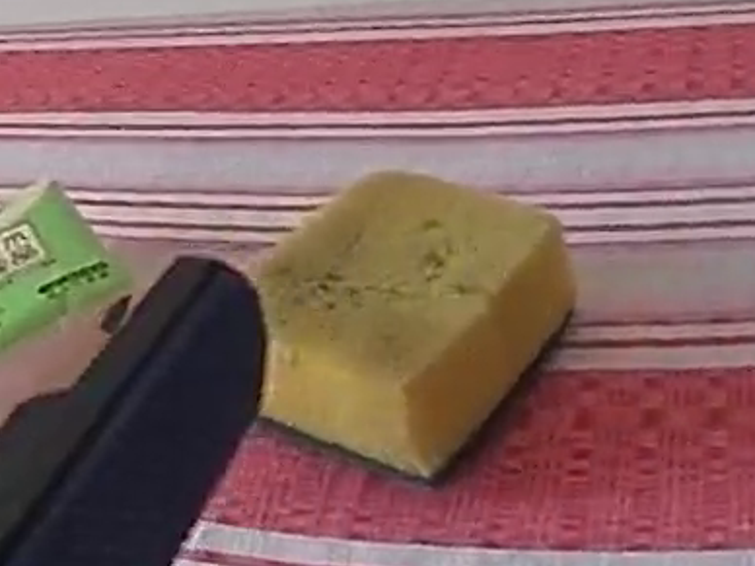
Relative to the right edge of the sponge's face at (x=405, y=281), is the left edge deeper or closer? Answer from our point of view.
deeper
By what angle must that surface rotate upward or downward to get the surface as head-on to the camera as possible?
turn it 51° downward
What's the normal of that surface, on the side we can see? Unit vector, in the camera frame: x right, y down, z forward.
(-0.14, -0.77, -0.62)
